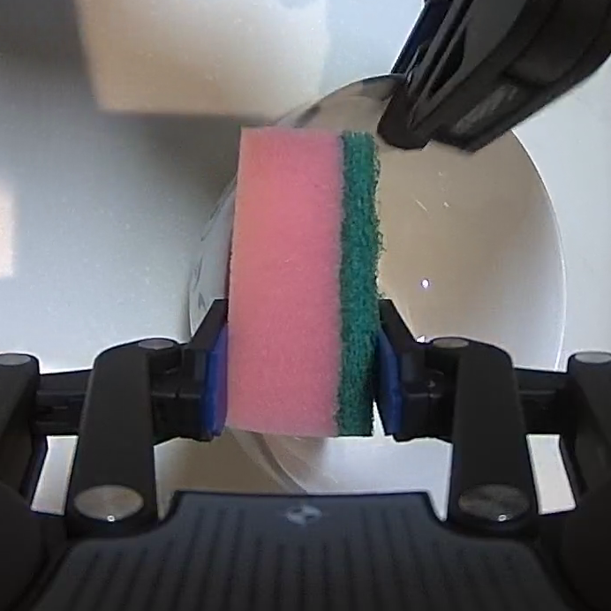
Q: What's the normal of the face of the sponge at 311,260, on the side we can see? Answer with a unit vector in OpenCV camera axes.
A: (-0.06, -0.17, -0.98)
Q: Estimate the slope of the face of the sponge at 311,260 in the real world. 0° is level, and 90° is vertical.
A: 38 degrees.
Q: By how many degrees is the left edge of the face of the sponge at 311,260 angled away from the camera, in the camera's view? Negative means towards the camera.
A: 3
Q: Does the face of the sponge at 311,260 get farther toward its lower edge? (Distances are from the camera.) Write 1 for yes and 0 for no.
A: 0
